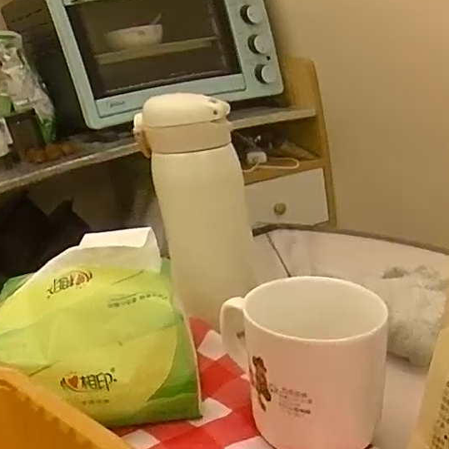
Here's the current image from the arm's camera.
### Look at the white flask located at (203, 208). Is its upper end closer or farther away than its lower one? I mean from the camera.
Closer.

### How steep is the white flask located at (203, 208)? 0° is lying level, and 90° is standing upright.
85°.

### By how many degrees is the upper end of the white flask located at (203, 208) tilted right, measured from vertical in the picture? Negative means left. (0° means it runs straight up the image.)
-9

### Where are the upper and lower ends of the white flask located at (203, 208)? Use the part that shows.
(181, 92) and (218, 325)

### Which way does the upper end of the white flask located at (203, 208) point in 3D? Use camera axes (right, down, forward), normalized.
(-0.09, -0.97, -0.23)

